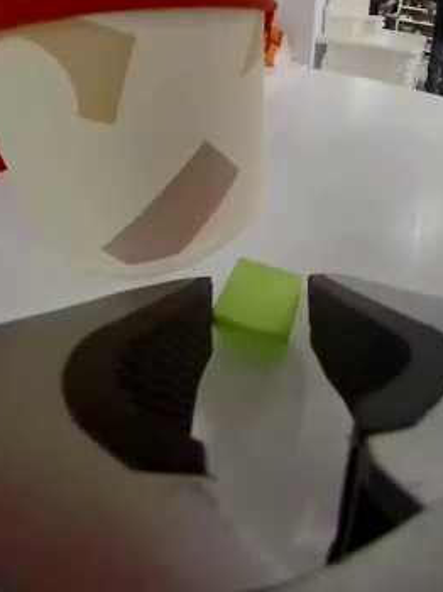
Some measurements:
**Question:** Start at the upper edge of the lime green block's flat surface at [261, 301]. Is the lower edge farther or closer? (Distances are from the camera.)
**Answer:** closer

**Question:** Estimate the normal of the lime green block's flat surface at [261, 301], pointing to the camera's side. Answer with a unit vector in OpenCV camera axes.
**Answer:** (-0.03, -0.44, -0.90)

